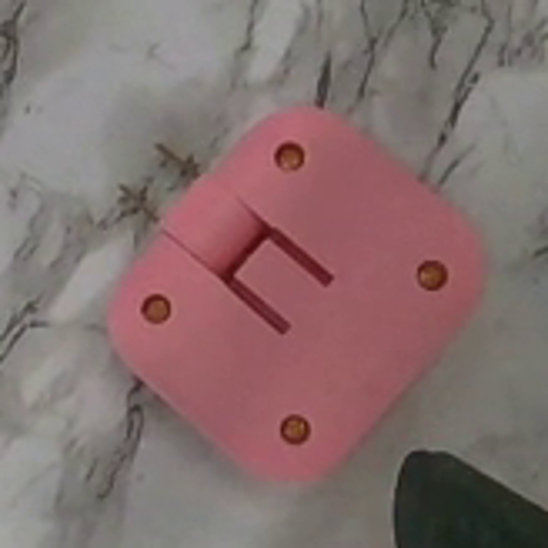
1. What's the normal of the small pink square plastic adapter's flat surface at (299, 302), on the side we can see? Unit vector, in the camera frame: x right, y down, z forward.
[0.00, -0.10, -0.99]
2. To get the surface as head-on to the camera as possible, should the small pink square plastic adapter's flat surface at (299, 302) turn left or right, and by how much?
turn it 1° left
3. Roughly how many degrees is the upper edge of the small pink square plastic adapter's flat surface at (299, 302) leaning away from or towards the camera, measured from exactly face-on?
5° away
